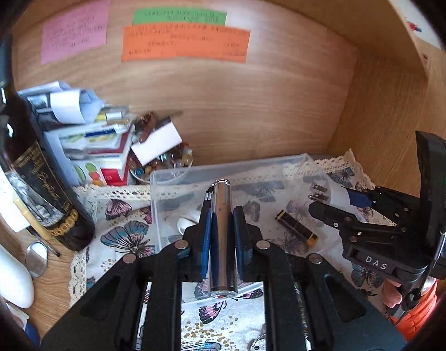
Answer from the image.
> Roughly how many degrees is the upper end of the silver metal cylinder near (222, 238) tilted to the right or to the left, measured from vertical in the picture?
left by 2°
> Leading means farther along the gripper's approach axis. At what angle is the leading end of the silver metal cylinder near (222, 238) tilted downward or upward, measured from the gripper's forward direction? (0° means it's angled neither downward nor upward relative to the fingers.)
up by 17°
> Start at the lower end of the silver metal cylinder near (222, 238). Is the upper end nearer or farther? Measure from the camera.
farther
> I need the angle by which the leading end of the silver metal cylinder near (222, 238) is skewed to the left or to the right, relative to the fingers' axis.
left by 1°
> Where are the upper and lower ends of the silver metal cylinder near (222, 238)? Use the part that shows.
(220, 178) and (223, 297)
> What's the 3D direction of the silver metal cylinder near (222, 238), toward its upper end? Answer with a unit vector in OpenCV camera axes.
[-0.02, -0.57, 0.82]
